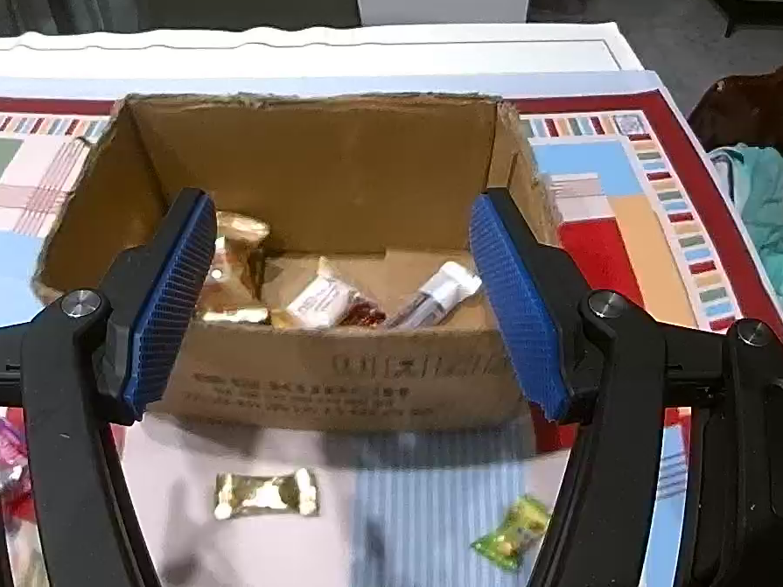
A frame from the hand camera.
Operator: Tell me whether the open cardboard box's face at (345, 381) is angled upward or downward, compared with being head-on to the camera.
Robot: Downward.
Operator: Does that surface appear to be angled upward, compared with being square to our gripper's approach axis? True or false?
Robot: False.
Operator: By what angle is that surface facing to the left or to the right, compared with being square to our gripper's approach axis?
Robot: To the left by 3°.
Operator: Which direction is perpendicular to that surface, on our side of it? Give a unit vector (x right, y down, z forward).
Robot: x=0.00, y=0.86, z=-0.51
